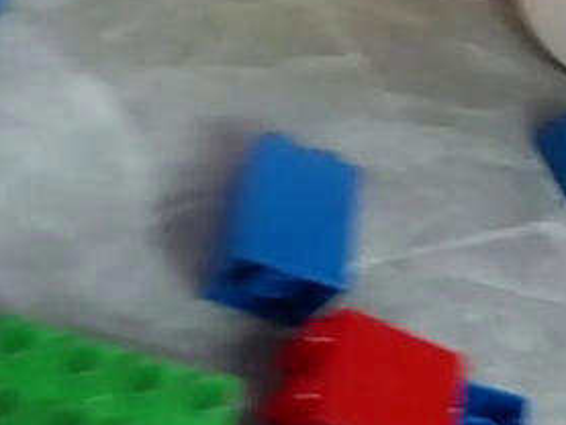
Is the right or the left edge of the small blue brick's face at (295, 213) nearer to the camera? left
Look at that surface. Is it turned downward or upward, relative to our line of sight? up
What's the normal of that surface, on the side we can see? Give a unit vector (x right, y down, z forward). (0.39, -0.43, -0.81)
